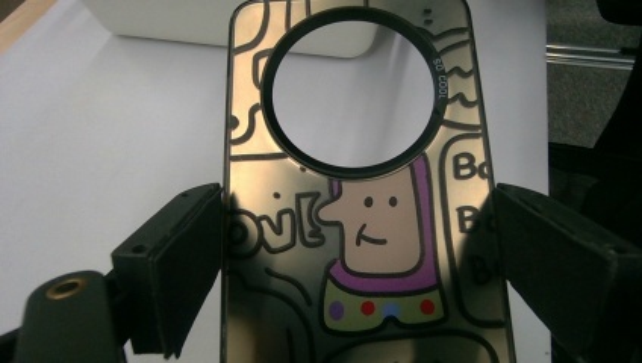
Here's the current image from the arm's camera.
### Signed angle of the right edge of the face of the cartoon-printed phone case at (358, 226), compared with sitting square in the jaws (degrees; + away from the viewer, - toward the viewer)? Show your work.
Normal (right, down, forward): x=-0.06, y=-0.22, z=-0.97
Line between the fingertips: x=1.00, y=0.00, z=0.00
Result: -3

